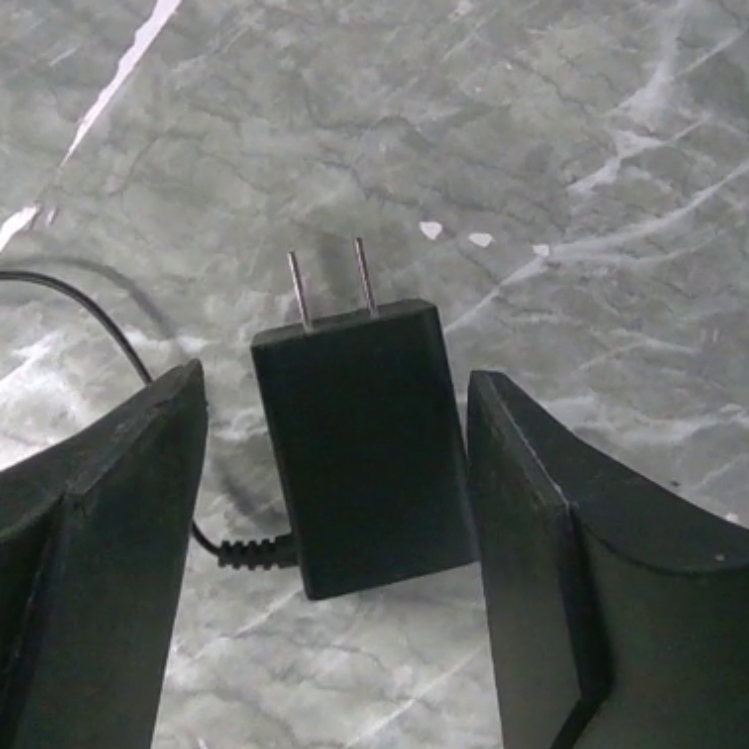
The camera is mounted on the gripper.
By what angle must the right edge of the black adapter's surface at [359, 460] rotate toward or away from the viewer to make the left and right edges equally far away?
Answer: Turn it 1° toward the viewer.
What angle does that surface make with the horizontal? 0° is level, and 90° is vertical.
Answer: 5°.
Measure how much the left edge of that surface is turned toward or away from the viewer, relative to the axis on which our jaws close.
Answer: 3° toward.
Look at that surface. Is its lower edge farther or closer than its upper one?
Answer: Farther.
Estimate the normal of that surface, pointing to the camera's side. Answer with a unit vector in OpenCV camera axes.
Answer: (0.04, 0.23, -0.97)
